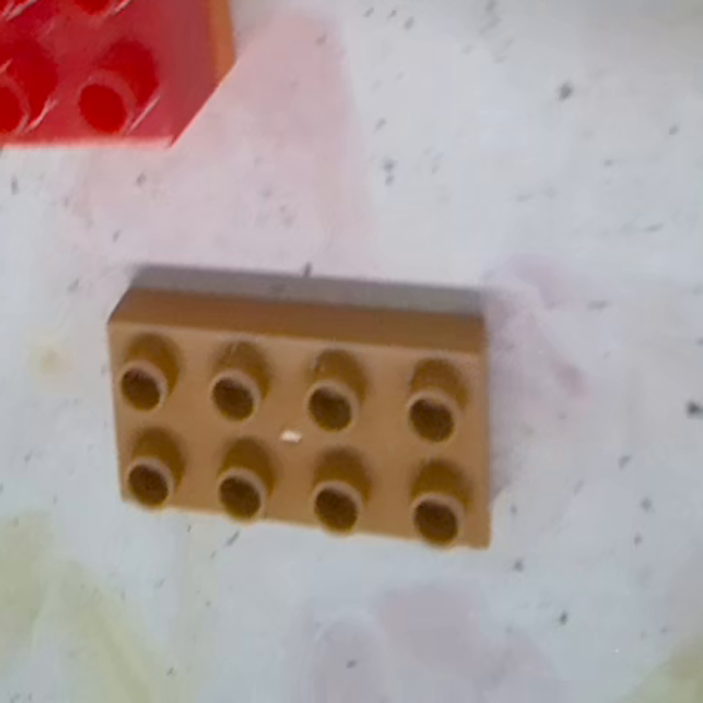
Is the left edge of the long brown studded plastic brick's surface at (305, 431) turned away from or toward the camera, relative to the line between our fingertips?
away
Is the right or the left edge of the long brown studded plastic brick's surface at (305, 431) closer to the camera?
right
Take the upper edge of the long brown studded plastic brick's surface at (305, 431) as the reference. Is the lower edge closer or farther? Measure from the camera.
farther
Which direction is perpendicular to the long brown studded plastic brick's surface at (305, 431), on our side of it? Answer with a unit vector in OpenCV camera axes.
(-0.19, 0.52, -0.83)
